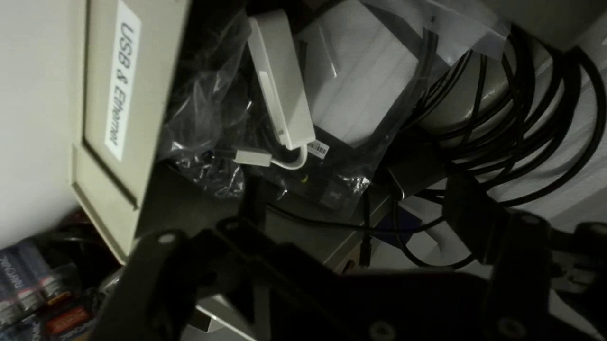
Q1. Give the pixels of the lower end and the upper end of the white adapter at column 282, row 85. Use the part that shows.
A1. column 298, row 150 and column 264, row 13

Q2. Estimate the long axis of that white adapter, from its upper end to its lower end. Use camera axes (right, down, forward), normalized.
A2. (0.21, 0.82, 0.53)

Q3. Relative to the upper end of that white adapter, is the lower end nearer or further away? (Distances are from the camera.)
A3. further away

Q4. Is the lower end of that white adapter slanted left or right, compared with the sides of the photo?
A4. right

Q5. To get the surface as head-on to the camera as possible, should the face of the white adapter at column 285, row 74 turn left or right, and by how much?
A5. turn it left by 34 degrees

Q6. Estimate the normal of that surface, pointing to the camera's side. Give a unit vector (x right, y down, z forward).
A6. (0.60, 0.32, -0.73)

